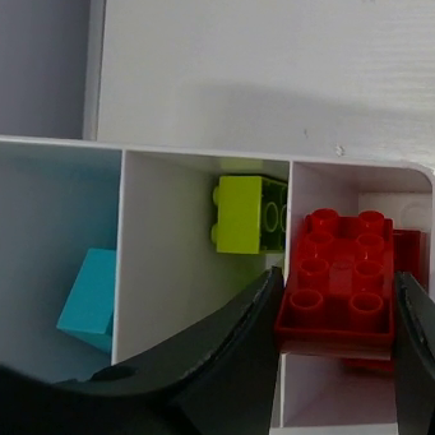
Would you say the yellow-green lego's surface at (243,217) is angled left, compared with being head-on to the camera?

yes

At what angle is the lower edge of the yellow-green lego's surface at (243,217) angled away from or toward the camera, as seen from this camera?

2 degrees toward

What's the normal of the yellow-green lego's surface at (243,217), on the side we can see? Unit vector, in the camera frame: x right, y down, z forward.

x=-0.50, y=-0.03, z=-0.87

